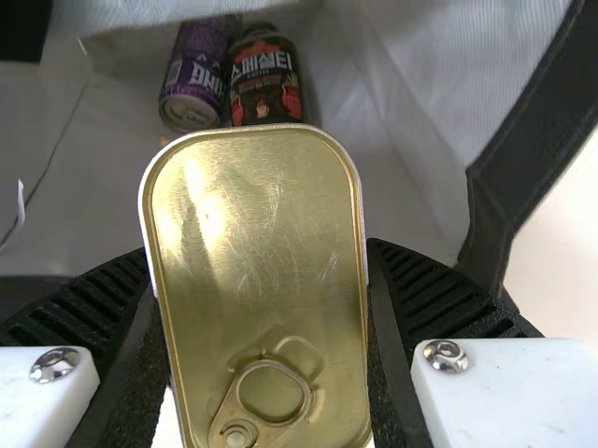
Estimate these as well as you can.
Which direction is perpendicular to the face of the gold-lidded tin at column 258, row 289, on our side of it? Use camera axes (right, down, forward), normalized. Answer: (0.10, 0.07, -0.99)
